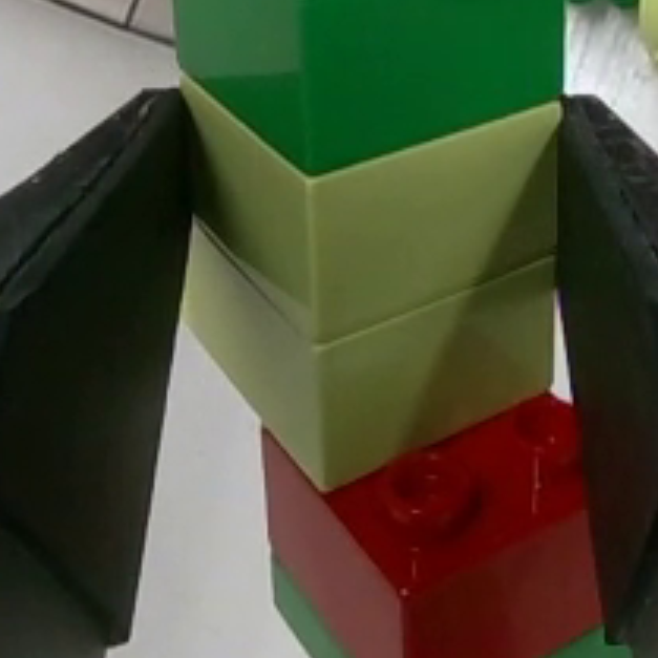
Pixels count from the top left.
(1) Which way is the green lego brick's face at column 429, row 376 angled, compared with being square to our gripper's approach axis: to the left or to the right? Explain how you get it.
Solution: Normal (right, down, forward): [0.46, 0.47, -0.76]
Fingers: [0.03, -0.92, 0.40]
Result: Right
